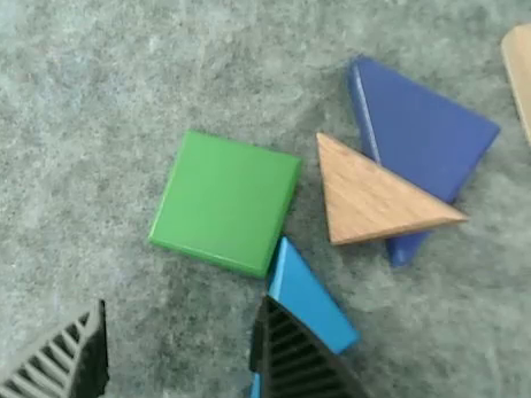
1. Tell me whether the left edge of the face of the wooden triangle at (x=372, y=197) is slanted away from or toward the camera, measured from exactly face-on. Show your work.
Normal (right, down, forward): (-0.55, -0.12, -0.83)
Result: away
